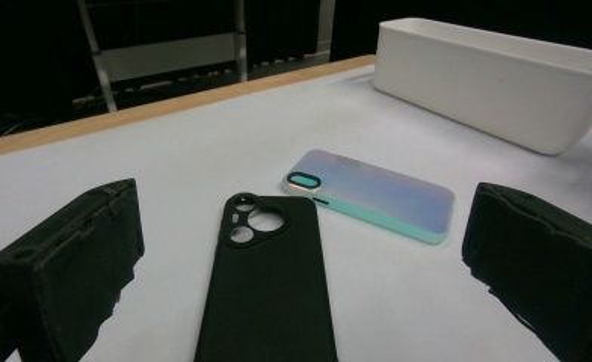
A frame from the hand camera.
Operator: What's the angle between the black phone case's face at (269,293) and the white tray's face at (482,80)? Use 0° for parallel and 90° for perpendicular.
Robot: 87 degrees
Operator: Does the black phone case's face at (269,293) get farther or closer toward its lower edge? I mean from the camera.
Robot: closer
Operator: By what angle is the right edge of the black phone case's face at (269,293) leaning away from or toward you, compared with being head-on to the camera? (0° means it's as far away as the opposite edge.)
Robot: away by 1 degree
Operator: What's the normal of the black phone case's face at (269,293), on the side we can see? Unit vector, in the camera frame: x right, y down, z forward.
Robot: (0.06, -0.80, -0.59)
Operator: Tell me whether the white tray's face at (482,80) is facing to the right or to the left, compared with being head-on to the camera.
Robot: left
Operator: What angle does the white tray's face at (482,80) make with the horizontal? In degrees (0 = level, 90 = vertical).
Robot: 87 degrees
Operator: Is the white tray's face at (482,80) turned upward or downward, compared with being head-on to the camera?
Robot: down
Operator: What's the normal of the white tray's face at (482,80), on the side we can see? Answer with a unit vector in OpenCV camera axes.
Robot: (-0.77, 0.38, -0.50)
